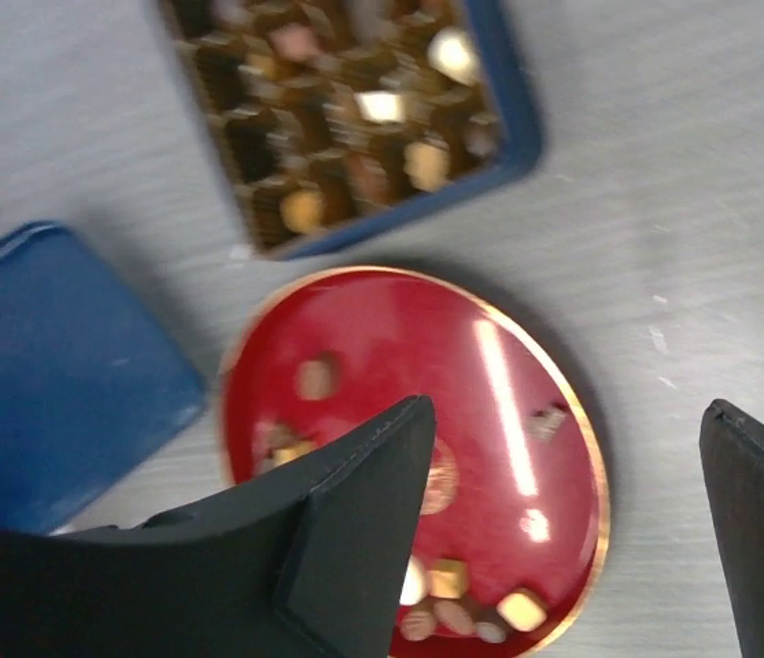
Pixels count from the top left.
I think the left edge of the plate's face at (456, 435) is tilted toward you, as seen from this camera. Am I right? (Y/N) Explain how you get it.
Normal (right, down, forward): x=-0.54, y=0.21, z=-0.81
Result: N
